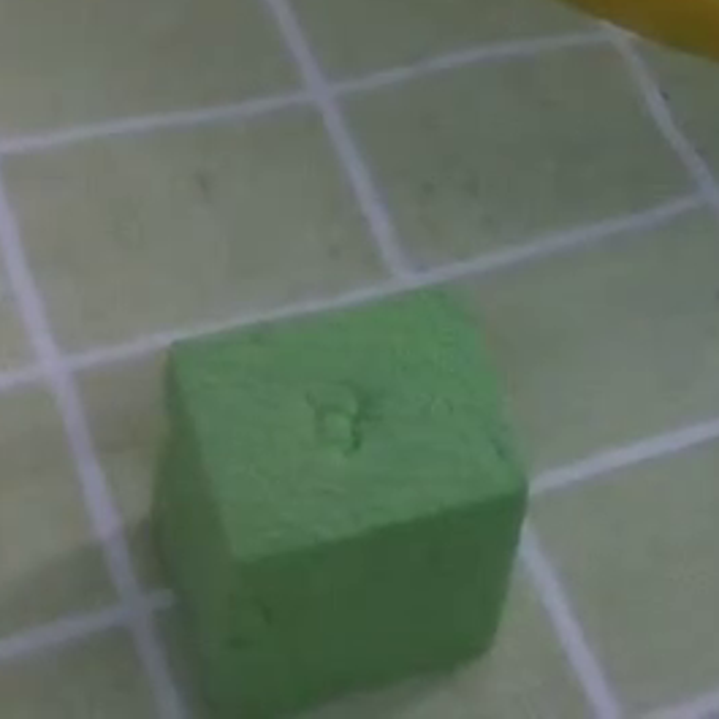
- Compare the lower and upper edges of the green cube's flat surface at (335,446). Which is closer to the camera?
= lower
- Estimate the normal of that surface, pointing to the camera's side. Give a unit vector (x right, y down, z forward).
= x=0.08, y=-0.62, z=-0.78
